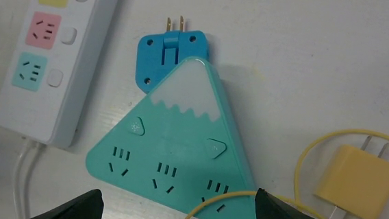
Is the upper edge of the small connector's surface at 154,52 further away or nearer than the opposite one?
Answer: Further away
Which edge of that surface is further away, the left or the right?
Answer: The left edge
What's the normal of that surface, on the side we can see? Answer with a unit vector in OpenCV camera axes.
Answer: (-0.24, -0.27, -0.93)
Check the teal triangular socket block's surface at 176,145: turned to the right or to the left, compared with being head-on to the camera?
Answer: To the left
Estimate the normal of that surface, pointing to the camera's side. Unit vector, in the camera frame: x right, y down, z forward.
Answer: (-0.29, -0.08, -0.95)
